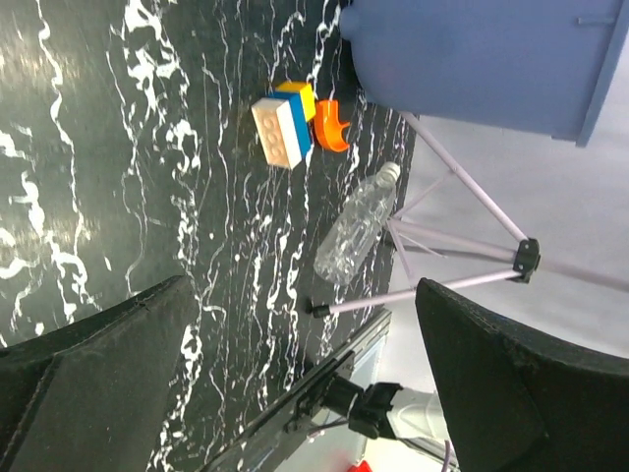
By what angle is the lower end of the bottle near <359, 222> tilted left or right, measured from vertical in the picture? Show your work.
Ends: lower <326, 280>; upper <394, 162>
Result: Left by 30 degrees

